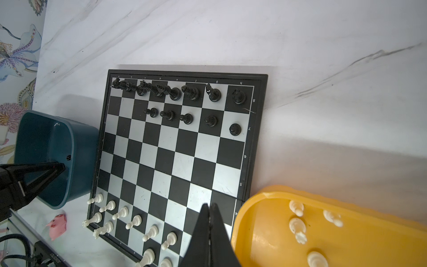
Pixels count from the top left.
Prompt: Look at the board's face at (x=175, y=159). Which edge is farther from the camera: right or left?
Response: The left edge.

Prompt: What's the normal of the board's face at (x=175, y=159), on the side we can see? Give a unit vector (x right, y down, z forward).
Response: (-0.35, -0.01, -0.94)

